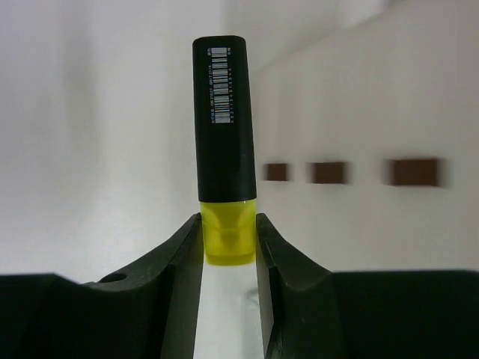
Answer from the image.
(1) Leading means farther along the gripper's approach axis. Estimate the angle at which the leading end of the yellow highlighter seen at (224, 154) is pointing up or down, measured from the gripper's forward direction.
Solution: 44 deg up
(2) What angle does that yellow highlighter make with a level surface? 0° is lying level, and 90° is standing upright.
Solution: 0 deg
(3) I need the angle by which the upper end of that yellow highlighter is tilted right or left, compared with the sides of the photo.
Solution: 2 deg left
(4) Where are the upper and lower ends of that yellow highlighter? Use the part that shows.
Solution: (219, 36) and (228, 265)
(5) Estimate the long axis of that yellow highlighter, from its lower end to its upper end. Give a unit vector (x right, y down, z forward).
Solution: [-0.04, -1.00, -0.06]
